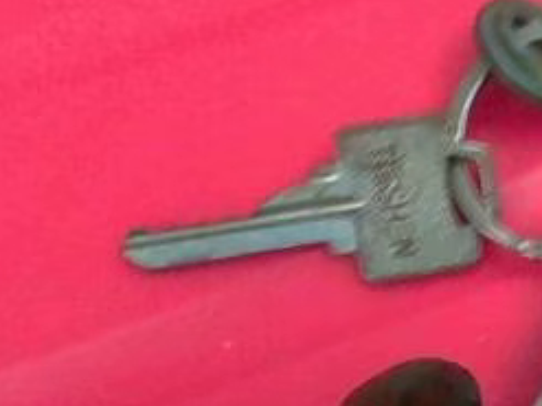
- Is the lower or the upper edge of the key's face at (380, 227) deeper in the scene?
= Upper.
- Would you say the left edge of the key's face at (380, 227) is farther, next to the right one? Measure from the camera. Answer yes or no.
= Yes.
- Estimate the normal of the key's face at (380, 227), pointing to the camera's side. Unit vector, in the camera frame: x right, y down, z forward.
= x=-0.27, y=-0.24, z=-0.93
